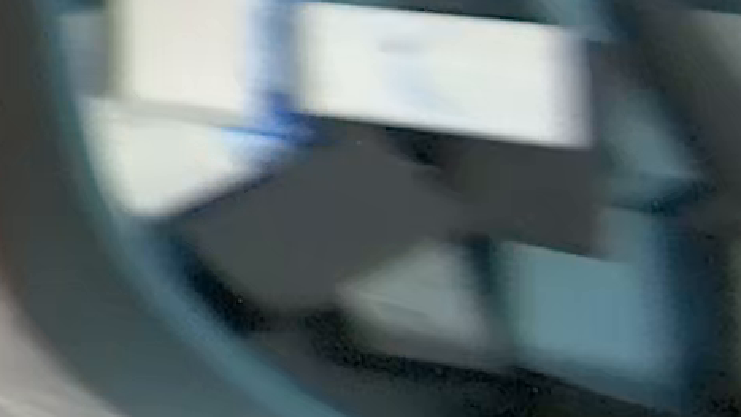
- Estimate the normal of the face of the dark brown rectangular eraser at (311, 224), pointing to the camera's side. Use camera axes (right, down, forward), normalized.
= (0.29, -0.21, -0.93)
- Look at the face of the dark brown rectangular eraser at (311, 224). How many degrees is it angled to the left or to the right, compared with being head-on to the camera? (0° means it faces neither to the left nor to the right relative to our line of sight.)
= right by 16°
